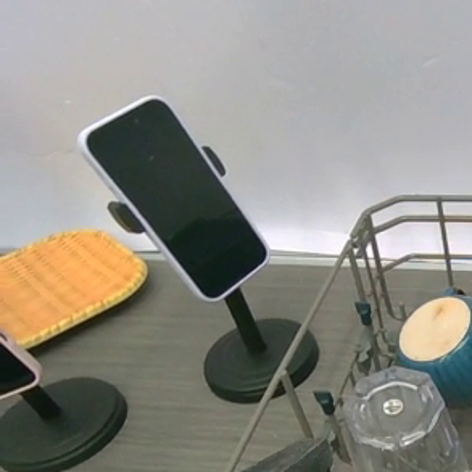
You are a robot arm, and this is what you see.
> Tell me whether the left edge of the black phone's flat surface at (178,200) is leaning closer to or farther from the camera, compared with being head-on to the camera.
closer
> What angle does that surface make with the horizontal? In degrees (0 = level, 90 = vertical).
74 degrees
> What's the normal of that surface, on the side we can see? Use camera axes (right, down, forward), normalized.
(0.44, 0.01, -0.90)
